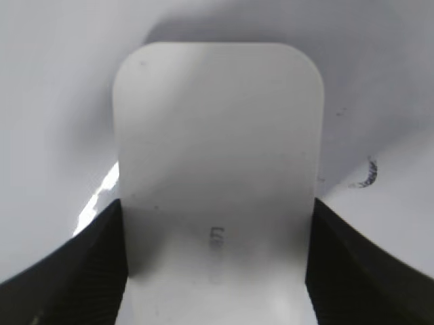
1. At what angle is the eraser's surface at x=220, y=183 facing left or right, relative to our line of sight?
1° left.
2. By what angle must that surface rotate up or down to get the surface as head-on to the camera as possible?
Turn it 20° up.
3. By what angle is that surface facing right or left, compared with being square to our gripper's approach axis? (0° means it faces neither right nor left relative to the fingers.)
3° left.
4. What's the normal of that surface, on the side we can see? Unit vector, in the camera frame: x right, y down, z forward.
x=-0.03, y=0.28, z=-0.96
